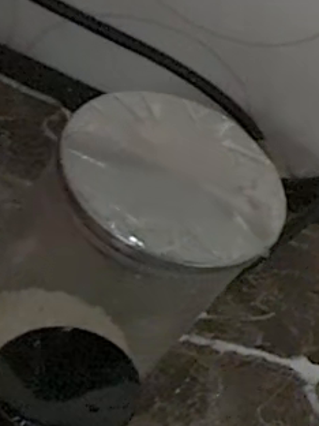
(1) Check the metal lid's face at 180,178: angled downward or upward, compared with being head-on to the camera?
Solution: up
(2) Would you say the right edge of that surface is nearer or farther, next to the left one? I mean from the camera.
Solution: farther
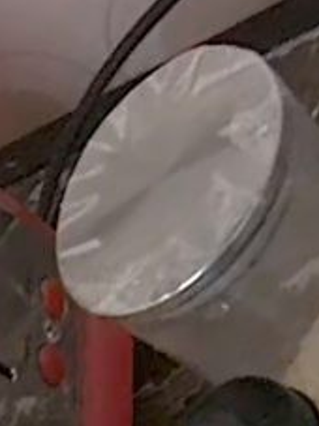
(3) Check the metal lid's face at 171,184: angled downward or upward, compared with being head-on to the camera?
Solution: up
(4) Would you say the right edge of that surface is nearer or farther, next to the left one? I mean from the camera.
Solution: nearer
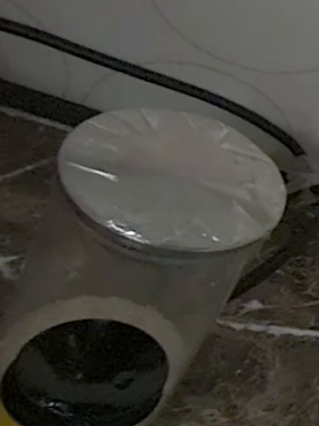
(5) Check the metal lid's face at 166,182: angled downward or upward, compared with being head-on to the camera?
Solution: up
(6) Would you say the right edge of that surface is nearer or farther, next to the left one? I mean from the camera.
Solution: farther
